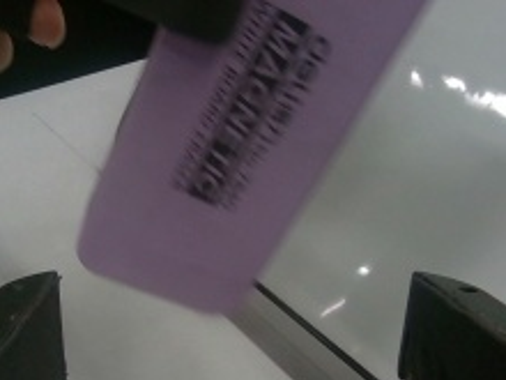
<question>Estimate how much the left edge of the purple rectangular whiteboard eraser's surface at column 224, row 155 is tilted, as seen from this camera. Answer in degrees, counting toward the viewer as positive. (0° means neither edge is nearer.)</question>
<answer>0</answer>
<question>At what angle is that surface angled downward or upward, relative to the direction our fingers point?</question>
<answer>Down by 8°</answer>
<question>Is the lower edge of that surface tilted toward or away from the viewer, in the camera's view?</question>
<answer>Away</answer>
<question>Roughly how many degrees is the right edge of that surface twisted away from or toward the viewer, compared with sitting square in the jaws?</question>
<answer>Toward by 4°</answer>
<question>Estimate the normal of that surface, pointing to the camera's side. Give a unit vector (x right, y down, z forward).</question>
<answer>[0.05, 0.28, -0.96]</answer>
